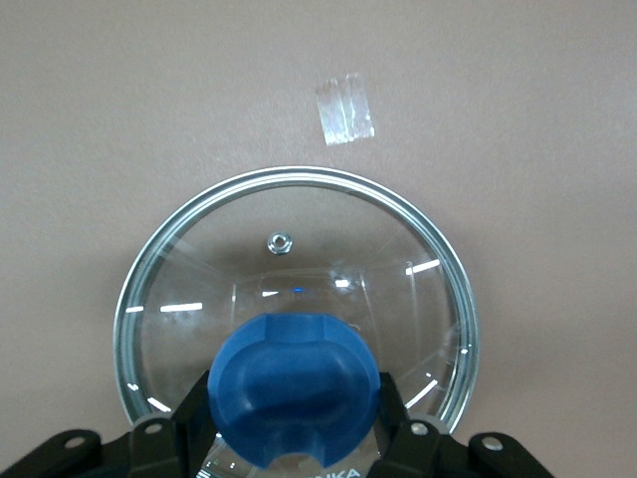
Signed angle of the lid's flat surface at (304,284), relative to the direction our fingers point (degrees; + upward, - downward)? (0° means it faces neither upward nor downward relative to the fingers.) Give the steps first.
Normal (right, down, forward): [0.05, 0.06, -1.00]
Fingers: [0.01, -0.08, 1.00]
Result: 1
